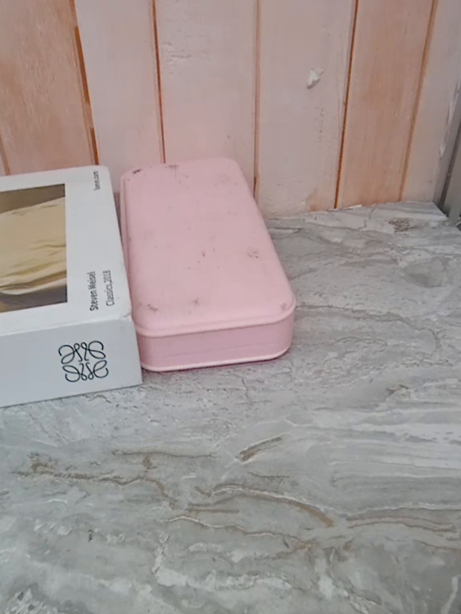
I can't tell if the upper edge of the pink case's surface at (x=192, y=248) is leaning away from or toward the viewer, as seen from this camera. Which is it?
away from the viewer
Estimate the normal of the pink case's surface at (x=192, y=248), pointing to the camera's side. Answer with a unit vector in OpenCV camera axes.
[0.06, -0.84, -0.54]
